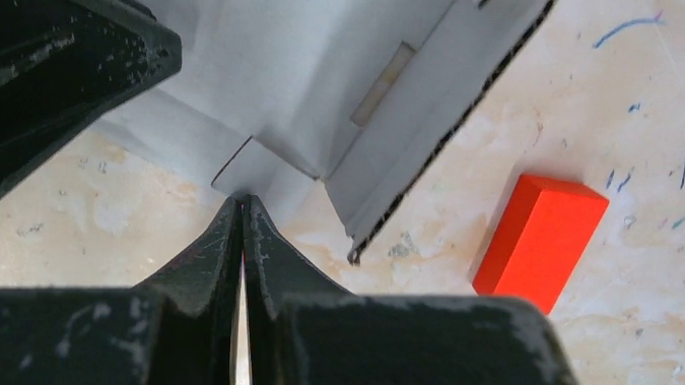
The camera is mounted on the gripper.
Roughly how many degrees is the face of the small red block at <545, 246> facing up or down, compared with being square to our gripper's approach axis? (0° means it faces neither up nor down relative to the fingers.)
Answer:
29 deg up
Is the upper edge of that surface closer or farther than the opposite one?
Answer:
closer
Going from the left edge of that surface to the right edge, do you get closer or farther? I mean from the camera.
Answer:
farther
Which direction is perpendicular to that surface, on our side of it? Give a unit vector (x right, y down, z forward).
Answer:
[0.15, 0.46, -0.88]
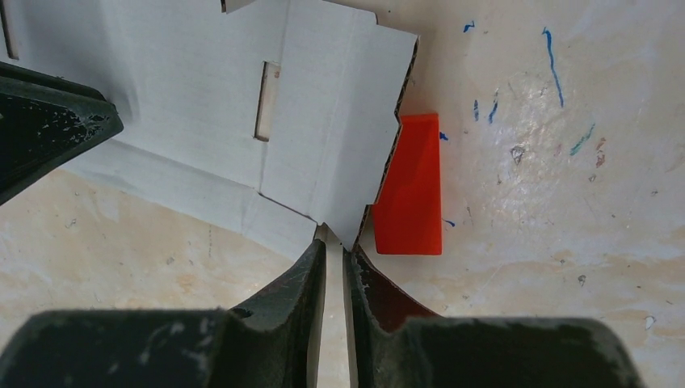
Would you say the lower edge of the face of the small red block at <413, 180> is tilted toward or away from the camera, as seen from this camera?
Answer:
away
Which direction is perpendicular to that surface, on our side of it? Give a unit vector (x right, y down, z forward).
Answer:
[-0.30, 0.22, -0.93]
